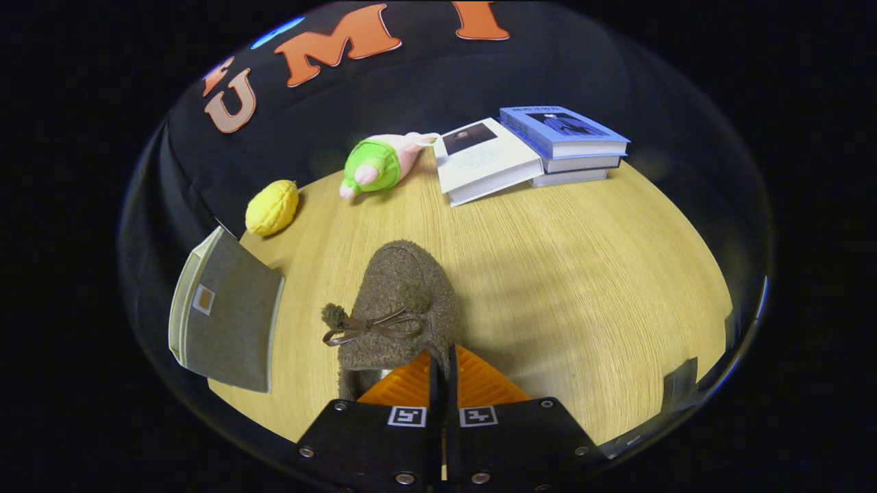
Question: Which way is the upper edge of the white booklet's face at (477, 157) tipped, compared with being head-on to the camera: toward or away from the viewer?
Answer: away

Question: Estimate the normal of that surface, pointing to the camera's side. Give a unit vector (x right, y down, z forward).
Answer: x=-0.45, y=-0.52, z=-0.73

